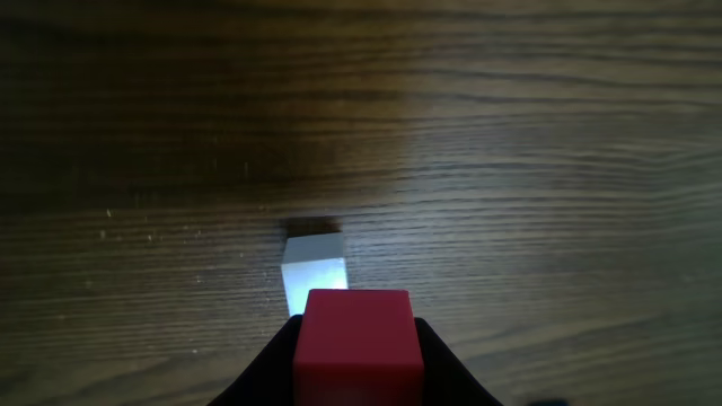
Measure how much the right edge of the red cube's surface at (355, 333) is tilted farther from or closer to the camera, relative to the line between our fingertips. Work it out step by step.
Normal (right, down, forward): x=0.03, y=-0.91, z=-0.41
Line between the fingertips: x=1.00, y=0.03, z=0.00
Result: 0°
